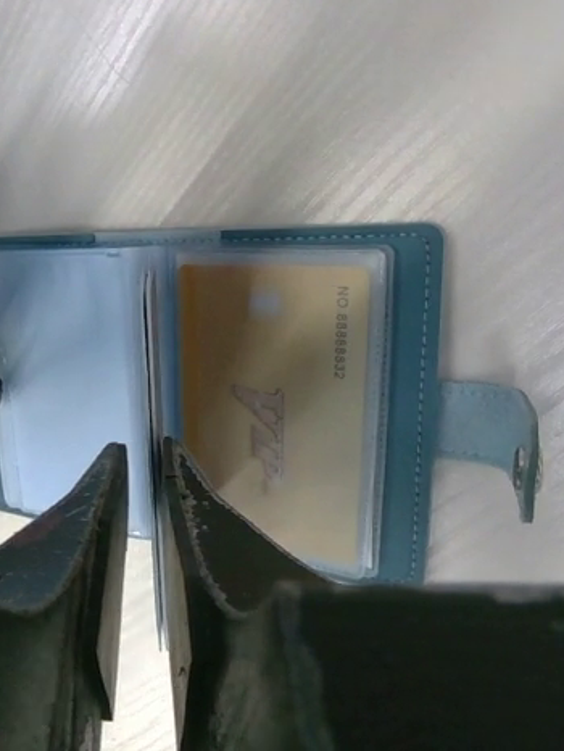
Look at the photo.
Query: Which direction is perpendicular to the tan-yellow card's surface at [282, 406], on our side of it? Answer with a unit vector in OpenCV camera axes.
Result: x=-0.26, y=0.21, z=-0.94
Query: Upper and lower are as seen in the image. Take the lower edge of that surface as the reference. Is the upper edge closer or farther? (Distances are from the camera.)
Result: closer
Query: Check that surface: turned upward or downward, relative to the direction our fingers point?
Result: up
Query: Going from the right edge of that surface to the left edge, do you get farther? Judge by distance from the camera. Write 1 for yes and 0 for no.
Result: 1
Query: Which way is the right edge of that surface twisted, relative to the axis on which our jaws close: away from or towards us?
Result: towards
